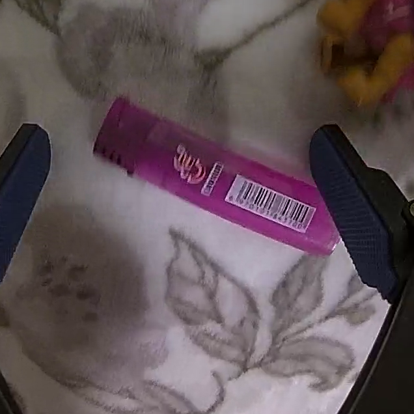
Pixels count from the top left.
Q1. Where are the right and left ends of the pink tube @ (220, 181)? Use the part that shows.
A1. (342, 234) and (102, 119)

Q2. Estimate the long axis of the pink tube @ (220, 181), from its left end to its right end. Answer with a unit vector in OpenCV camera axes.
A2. (0.88, 0.44, 0.16)

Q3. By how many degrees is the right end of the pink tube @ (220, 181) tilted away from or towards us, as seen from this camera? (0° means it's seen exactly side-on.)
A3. away by 10°

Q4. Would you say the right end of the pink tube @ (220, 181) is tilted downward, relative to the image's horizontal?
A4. yes

